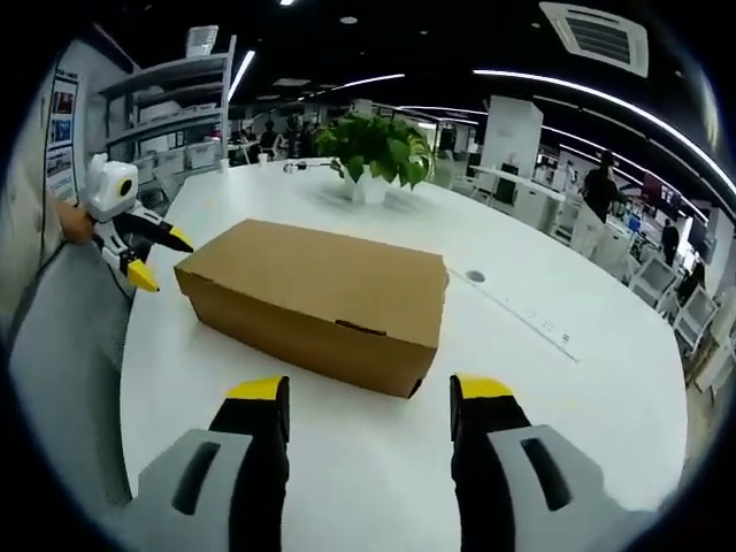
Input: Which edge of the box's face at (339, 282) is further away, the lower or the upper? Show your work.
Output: Normal (right, down, forward): (0.08, -0.83, -0.56)
Result: upper
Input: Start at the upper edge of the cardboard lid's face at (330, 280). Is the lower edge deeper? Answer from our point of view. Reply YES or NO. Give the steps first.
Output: Normal (right, down, forward): (0.08, -0.83, -0.56)
Result: NO
